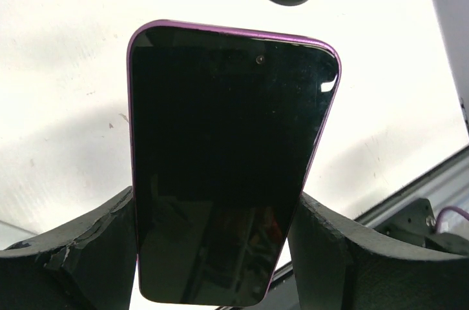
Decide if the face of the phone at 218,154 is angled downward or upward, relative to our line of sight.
downward

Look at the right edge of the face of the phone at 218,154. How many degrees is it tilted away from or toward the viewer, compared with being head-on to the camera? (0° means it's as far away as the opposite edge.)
1° away from the viewer

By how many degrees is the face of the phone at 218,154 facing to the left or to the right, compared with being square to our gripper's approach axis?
1° to the right

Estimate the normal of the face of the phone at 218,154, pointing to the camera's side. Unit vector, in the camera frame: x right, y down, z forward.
x=0.06, y=0.48, z=-0.88

